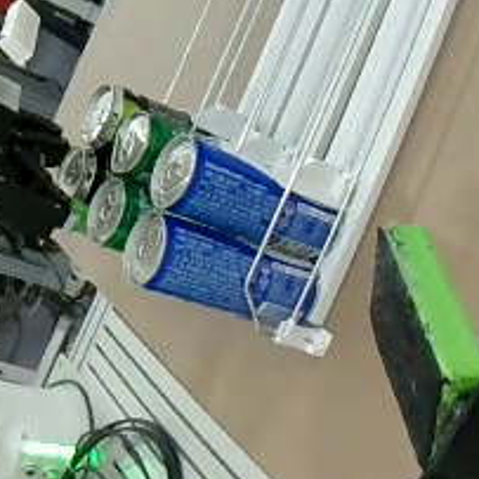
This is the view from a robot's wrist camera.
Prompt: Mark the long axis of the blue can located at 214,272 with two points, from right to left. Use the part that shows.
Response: 302,301 and 126,242

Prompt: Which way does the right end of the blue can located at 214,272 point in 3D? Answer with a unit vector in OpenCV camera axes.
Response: (0.82, 0.30, 0.50)

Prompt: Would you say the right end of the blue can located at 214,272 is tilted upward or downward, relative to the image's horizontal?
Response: Down

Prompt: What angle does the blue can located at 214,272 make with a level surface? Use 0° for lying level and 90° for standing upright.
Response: 86°

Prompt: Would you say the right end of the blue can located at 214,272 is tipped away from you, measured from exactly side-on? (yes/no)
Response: Yes

